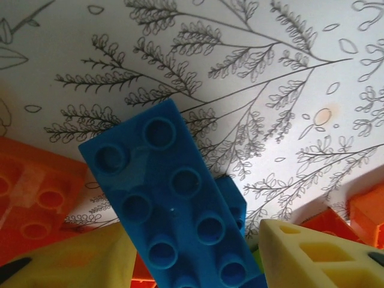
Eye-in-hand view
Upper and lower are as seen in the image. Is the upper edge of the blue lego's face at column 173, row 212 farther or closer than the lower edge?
closer
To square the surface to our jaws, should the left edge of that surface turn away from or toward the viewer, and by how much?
turn it away from the viewer by 4°
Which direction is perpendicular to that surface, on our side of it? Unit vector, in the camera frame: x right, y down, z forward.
(0.06, 0.10, -0.99)
